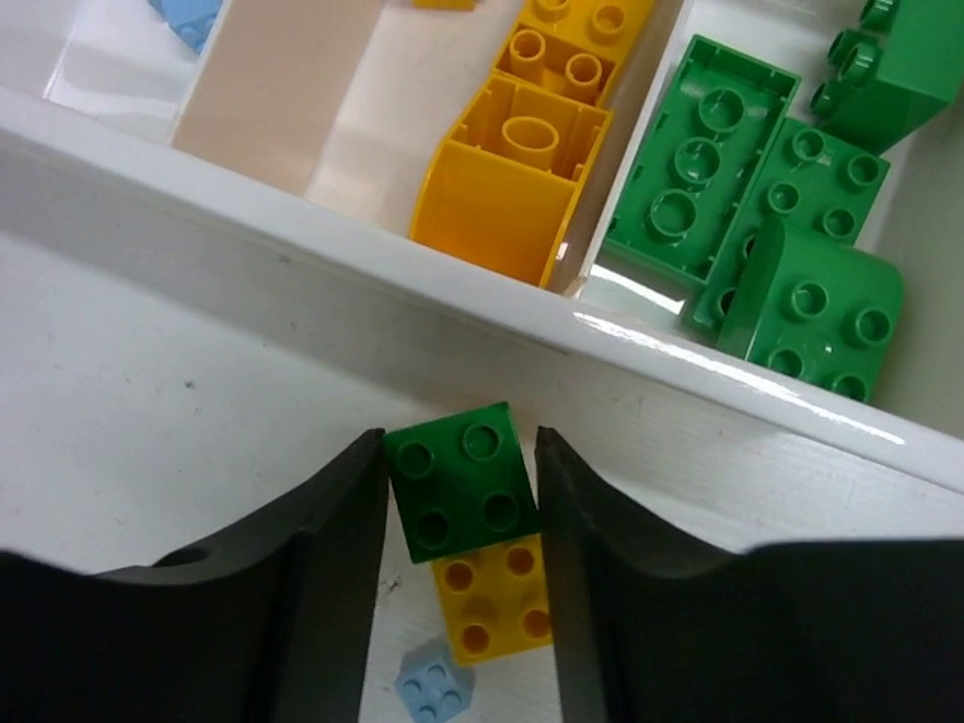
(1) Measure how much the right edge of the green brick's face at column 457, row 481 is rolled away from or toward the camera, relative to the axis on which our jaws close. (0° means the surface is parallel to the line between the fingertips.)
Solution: 2 degrees toward the camera
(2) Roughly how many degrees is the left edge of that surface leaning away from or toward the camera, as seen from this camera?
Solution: 5 degrees away from the camera
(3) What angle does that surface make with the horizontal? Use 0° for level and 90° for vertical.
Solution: 2 degrees
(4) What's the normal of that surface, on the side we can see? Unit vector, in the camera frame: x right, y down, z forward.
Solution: [-0.05, -0.08, -1.00]
